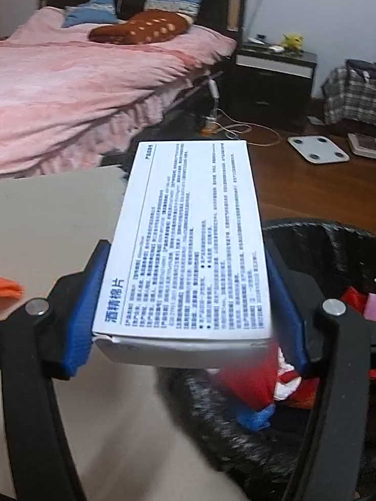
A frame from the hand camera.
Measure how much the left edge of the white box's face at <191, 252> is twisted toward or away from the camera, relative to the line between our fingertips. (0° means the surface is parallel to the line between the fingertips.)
2° away
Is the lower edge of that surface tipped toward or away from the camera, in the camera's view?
toward
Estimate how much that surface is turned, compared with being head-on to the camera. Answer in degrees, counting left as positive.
0
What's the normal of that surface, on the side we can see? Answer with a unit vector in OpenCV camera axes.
x=-0.01, y=-0.60, z=-0.80
